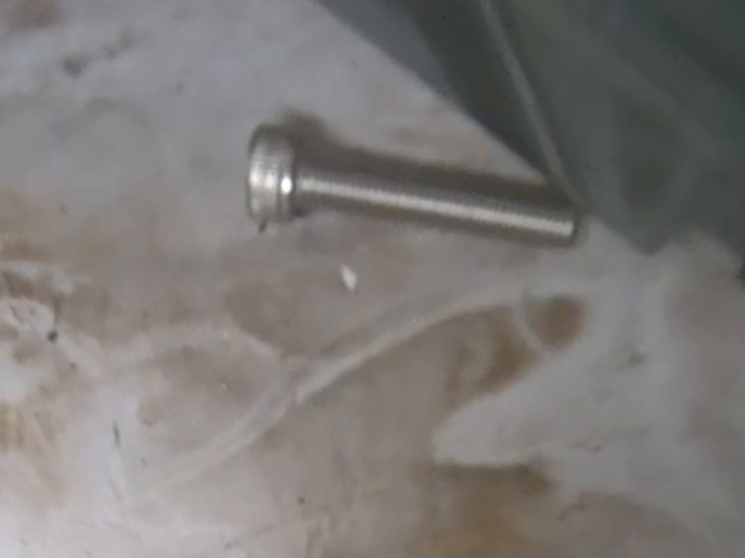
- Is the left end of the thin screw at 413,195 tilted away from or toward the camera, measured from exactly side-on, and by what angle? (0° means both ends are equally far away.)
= Away from the camera by 4°
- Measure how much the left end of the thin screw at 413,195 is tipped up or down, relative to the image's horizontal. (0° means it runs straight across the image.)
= Up by 9°
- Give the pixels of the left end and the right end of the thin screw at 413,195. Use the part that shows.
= 247,169 and 580,222
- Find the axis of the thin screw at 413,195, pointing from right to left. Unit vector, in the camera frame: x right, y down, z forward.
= [-0.98, -0.15, 0.10]
